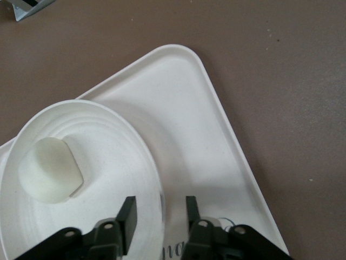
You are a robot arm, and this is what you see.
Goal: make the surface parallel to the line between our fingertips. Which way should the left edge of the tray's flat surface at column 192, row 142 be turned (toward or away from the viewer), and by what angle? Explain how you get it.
Normal (right, down, forward): x=-0.36, y=-0.07, z=-0.93
Line between the fingertips: x=1.00, y=-0.01, z=0.00
Result: Turn it 21° toward the viewer

